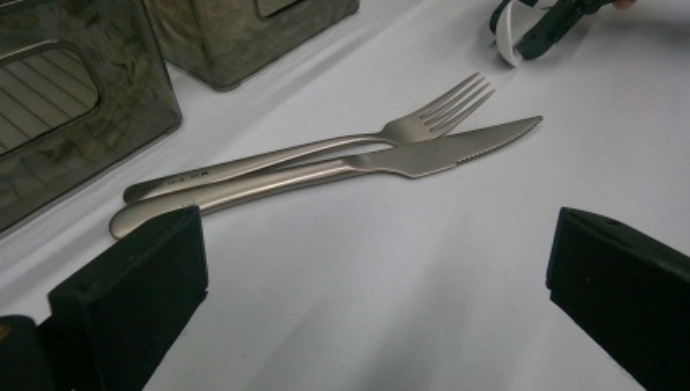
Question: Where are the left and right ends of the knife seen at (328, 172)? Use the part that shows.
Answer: (106, 214) and (543, 132)

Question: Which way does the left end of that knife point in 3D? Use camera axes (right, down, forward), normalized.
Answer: [-0.95, 0.19, -0.24]

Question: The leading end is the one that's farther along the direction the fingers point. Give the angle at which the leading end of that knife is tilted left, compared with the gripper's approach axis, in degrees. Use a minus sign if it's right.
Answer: -73

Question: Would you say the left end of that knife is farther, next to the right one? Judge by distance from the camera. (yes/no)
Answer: No

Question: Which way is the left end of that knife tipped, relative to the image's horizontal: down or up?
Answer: Down

